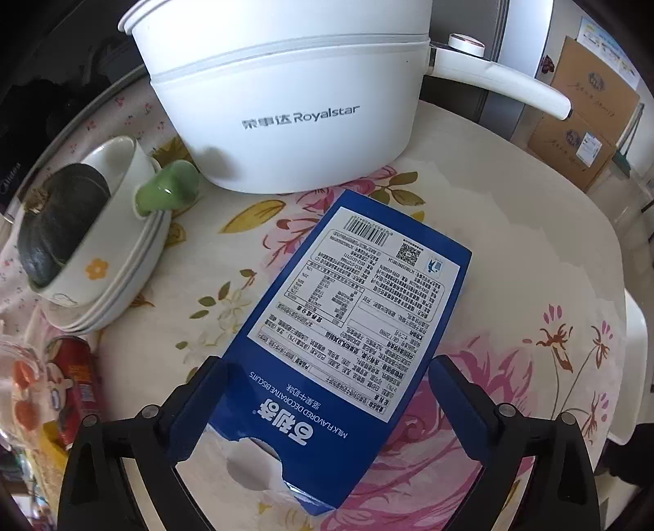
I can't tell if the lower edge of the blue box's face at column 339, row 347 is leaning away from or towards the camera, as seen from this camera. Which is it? Towards
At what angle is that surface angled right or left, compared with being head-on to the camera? Left by 1°
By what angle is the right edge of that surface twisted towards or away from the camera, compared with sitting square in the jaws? Towards by 3°
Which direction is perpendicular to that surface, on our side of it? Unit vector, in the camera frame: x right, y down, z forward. x=-0.06, y=-0.46, z=-0.89
